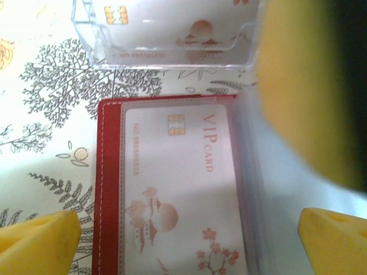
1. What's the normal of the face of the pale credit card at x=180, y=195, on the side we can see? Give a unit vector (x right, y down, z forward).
x=0.01, y=-0.35, z=-0.94
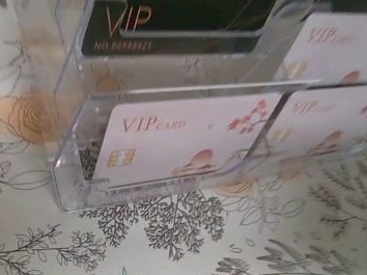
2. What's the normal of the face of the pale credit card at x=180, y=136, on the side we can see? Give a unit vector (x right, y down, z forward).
x=0.50, y=0.64, z=-0.58
